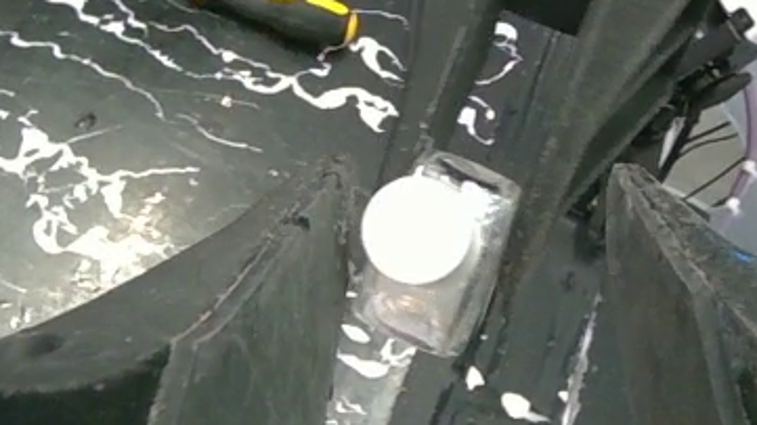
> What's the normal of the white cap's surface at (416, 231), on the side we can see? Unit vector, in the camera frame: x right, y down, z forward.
[-0.19, -0.05, -0.98]
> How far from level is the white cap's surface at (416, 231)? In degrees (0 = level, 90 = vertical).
30 degrees
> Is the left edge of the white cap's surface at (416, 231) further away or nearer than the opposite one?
further away
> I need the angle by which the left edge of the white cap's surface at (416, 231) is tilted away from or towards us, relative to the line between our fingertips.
away by 4 degrees
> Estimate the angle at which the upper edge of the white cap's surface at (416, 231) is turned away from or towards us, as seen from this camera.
away by 2 degrees
